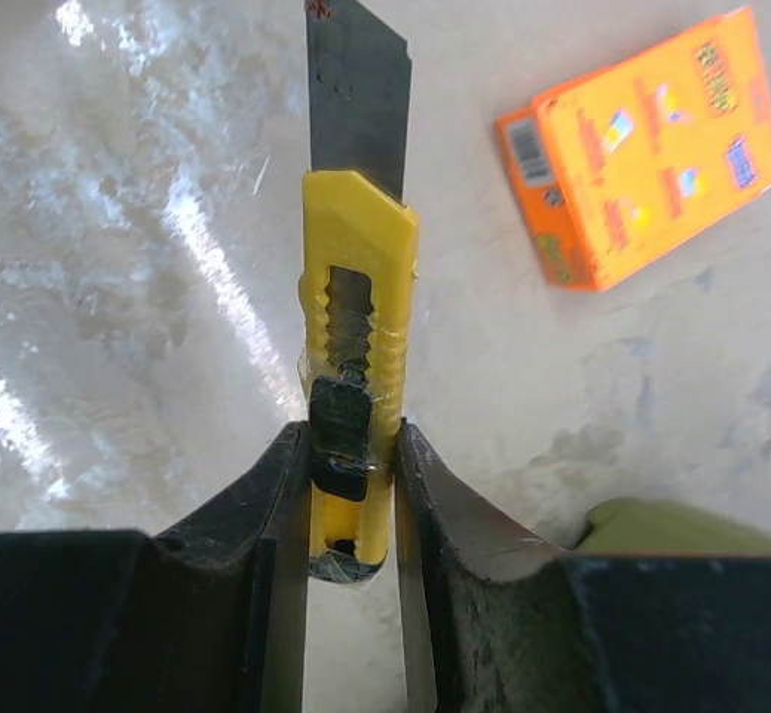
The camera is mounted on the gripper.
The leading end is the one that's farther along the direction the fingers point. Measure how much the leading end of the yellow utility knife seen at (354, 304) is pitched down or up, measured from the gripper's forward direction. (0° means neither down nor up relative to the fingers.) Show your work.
Ends: upper (356, 0); lower (352, 581)
Axis, lower to upper (right, down, forward): (0.03, -0.84, -0.55)
Fingers: (-0.03, -0.76, 0.65)
Result: 74 deg up
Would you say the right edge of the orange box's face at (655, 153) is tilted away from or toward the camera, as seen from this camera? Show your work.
Normal (right, down, forward): (0.41, 0.13, -0.90)
Result: Away from the camera
